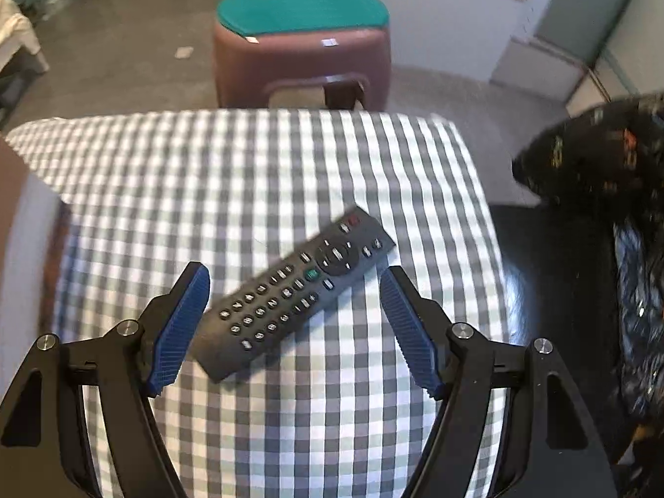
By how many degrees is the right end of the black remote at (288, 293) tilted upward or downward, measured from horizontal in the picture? 37 deg up
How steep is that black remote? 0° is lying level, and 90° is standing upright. 2 deg
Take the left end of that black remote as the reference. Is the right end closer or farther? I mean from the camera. farther
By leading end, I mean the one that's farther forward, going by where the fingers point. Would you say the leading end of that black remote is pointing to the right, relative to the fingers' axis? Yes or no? yes
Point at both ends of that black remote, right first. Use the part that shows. (378, 221) and (195, 358)
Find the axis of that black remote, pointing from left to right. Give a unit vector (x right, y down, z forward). x=0.74, y=-0.59, z=0.32
